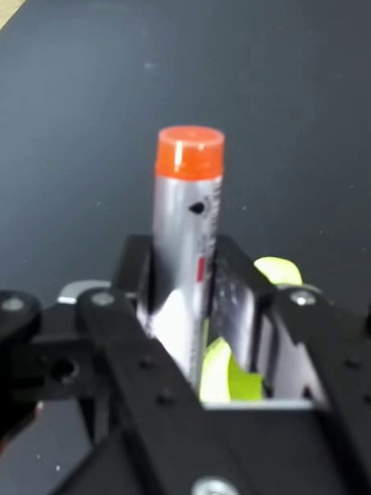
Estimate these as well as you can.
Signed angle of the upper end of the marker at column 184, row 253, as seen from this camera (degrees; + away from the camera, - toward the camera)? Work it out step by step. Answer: Ends: upper column 198, row 126; lower column 169, row 383
Axis, lower to upper (right, down, forward): (0.11, -0.94, -0.33)
Result: -21
